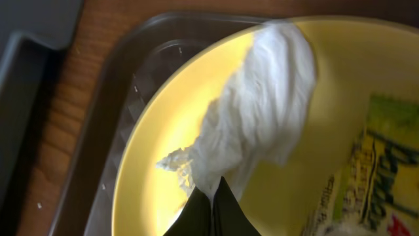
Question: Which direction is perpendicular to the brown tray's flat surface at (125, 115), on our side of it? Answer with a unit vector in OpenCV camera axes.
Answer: (-0.24, -0.17, -0.96)

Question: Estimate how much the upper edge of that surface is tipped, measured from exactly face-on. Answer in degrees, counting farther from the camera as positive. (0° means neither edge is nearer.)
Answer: 13

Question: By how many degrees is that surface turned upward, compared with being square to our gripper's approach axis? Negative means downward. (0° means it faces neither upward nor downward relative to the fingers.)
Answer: 35

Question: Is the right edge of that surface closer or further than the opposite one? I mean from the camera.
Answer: closer

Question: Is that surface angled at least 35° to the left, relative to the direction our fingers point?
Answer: no

